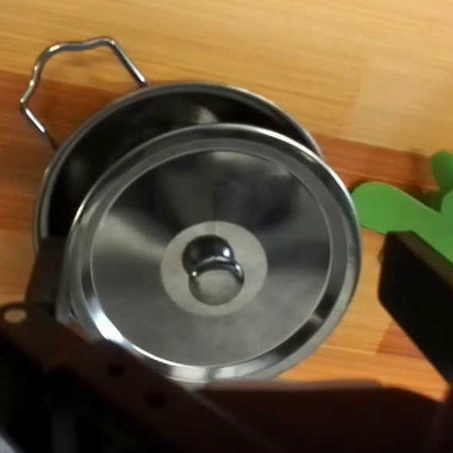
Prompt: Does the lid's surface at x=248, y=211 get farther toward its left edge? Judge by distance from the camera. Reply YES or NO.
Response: NO

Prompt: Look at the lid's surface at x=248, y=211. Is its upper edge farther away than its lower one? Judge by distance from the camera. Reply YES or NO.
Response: NO

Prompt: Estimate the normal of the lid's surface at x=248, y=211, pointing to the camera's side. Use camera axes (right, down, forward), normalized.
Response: [0.24, 0.38, -0.90]

